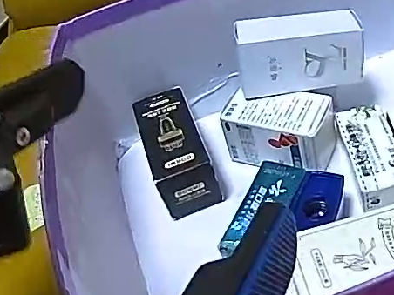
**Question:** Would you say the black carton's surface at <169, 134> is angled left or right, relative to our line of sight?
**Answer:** Left.

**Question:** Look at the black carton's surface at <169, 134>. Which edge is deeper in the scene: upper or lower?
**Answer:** Upper.

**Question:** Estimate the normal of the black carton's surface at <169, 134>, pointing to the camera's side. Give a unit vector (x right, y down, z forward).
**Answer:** (-0.28, -0.64, -0.71)

